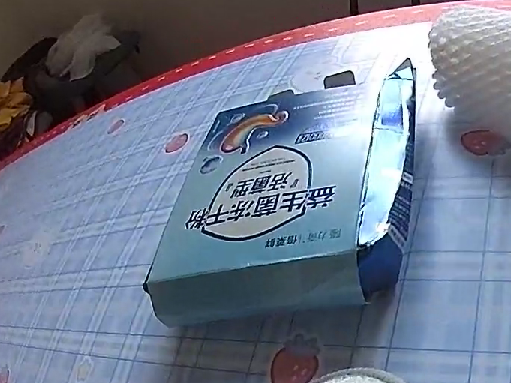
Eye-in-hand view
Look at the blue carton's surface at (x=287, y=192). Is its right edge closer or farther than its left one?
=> Closer
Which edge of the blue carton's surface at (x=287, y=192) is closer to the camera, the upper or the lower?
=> The lower edge
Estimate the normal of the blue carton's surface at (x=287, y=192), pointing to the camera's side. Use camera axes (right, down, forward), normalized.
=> (-0.41, -0.69, -0.60)
